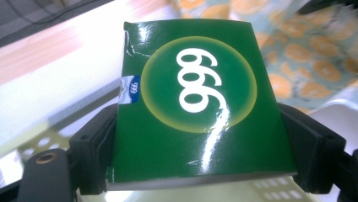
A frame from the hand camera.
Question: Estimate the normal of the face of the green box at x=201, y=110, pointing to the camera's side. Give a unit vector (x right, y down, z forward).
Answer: x=0.01, y=-0.43, z=-0.90

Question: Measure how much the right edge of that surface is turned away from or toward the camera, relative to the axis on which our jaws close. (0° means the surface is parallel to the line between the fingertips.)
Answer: away by 1°

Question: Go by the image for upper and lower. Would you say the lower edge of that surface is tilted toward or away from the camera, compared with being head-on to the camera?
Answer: toward

